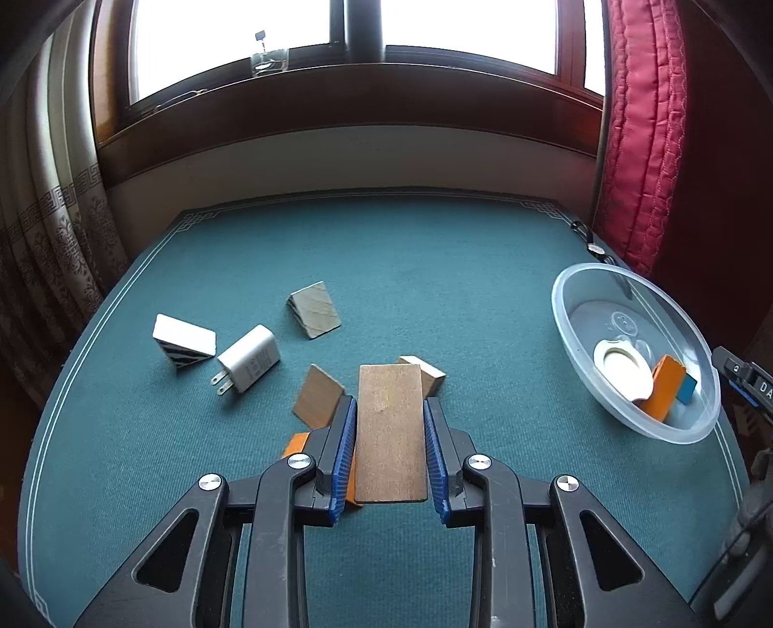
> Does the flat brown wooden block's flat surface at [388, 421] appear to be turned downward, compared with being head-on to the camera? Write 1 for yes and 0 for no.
0
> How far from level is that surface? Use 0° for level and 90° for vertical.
5°
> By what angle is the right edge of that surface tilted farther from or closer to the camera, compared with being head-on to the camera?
farther from the camera by 1°
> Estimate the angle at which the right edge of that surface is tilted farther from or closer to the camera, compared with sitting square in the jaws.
0°
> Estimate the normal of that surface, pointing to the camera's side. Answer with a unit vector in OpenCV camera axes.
(0.02, -0.67, -0.74)
